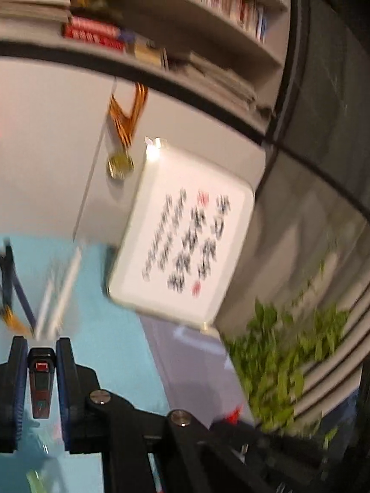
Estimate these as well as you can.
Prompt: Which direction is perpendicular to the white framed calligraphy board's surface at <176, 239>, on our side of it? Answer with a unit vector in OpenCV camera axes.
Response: x=0.37, y=0.14, z=-0.92

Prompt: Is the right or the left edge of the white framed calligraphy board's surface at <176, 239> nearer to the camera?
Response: Left

